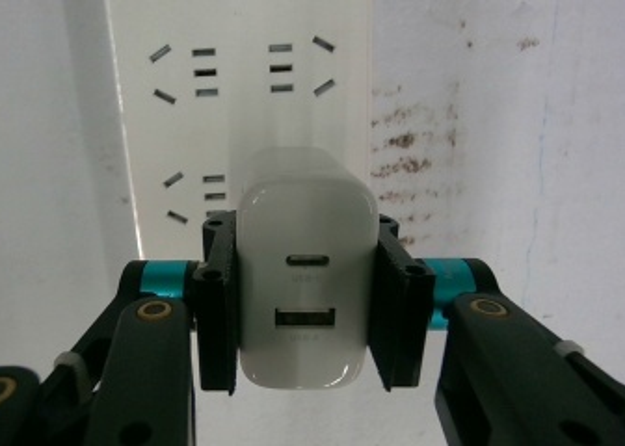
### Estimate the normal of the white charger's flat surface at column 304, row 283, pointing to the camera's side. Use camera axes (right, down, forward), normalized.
(0.14, 0.27, -0.95)

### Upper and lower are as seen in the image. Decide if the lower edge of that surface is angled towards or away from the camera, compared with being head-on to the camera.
Away from the camera

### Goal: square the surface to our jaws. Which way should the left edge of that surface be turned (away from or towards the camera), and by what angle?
0°

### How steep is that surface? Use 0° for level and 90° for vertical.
1°

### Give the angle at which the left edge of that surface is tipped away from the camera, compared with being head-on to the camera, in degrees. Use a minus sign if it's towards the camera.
-8

